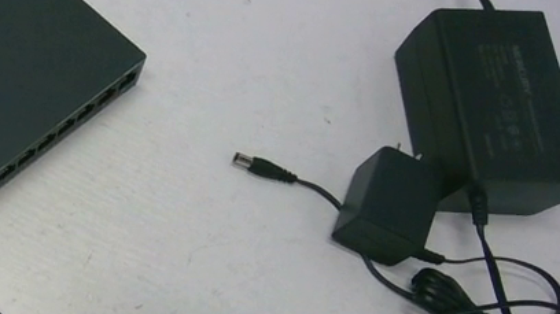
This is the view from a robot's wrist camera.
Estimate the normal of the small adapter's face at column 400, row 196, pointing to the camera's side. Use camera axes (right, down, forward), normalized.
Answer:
(0.41, -0.48, -0.77)
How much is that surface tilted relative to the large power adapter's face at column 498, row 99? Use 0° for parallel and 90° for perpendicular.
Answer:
2°
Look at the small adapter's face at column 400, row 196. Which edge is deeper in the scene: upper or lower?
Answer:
Upper
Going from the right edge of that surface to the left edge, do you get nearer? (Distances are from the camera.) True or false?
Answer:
True
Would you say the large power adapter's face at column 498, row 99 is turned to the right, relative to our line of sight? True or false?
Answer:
True
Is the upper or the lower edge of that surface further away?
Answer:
Upper
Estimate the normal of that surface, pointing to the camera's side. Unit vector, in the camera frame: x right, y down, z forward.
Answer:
(0.38, -0.49, -0.78)
